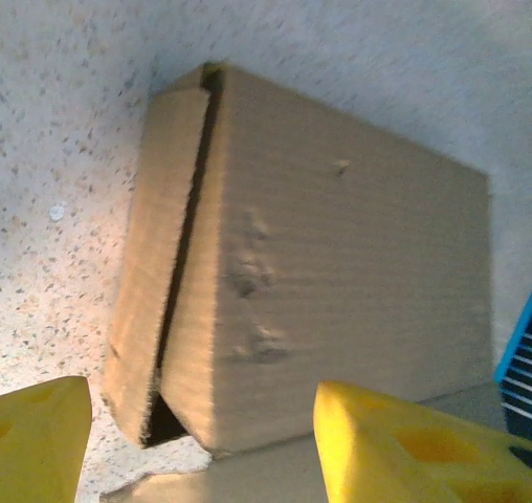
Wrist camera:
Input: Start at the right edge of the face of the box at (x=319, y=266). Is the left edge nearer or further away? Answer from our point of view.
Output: nearer
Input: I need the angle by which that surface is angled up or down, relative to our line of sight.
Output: 4 deg down
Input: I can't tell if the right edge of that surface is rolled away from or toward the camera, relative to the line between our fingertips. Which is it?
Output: away from the camera
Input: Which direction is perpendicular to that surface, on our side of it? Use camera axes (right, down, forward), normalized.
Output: [0.71, 0.02, -0.70]
